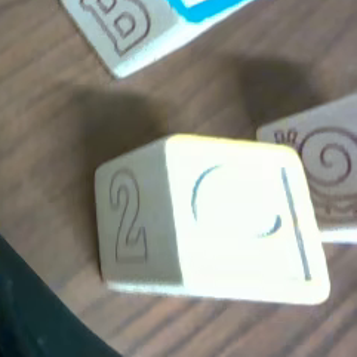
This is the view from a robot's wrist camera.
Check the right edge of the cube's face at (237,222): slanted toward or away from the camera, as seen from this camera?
away
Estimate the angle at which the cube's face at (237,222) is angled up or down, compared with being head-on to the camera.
up by 7°
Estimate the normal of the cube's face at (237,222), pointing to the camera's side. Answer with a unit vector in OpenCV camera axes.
x=0.57, y=-0.16, z=-0.81
